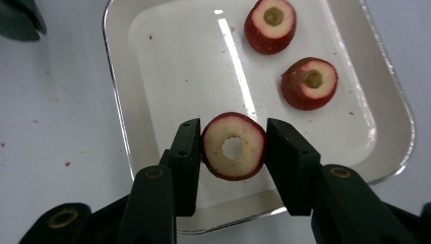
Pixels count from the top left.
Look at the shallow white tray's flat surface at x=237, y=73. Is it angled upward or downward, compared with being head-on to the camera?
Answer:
up
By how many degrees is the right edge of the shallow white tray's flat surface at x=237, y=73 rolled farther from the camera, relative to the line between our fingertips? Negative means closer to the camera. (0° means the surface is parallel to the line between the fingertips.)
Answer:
-2
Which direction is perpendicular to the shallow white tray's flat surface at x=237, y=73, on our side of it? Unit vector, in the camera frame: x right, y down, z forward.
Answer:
x=-0.03, y=-0.16, z=-0.99
